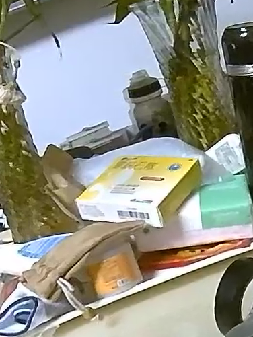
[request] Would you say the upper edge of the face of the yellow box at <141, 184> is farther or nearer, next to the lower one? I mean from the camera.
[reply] Farther.
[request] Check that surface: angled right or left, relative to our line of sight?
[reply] Left.
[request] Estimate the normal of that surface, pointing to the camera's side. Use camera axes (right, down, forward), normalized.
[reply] [-0.28, -0.84, -0.46]
